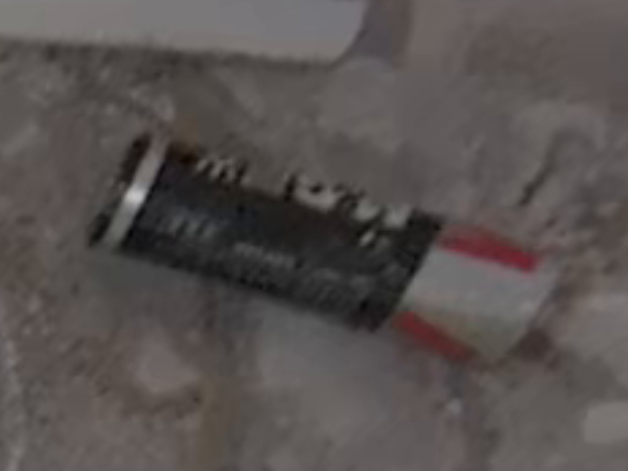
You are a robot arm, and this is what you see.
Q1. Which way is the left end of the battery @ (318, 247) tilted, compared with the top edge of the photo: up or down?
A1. Up

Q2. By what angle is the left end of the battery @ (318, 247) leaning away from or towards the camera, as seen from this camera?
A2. 7° towards

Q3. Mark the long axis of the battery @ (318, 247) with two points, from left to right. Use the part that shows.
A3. (112, 186) and (541, 313)

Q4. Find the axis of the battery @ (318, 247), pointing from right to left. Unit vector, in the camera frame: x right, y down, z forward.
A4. [-0.90, -0.41, -0.12]

